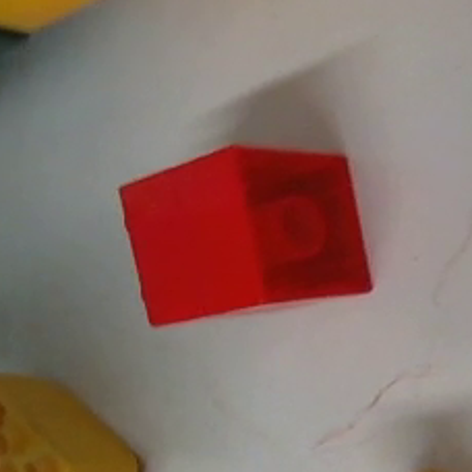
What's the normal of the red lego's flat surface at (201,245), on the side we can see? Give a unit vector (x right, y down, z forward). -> [-0.77, 0.04, -0.64]
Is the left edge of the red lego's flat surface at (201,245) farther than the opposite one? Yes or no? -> Yes.
